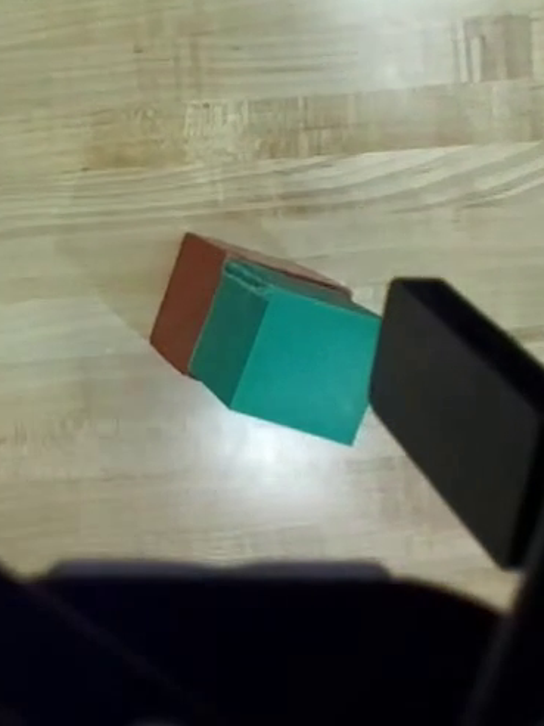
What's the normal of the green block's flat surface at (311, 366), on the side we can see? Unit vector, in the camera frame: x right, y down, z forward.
[0.35, 0.27, -0.90]

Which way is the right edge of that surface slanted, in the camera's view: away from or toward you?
Away.

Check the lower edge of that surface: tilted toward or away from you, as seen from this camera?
Away.

